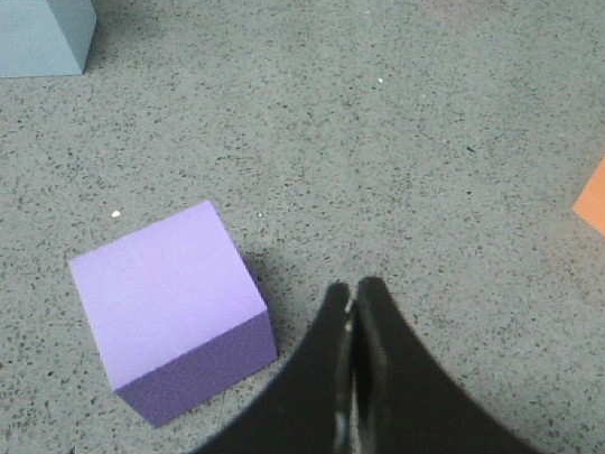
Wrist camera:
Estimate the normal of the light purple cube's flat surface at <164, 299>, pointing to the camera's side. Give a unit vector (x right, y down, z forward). (-0.03, -0.50, -0.87)
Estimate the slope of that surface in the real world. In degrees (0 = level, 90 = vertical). 1 degree
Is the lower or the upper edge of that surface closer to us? lower
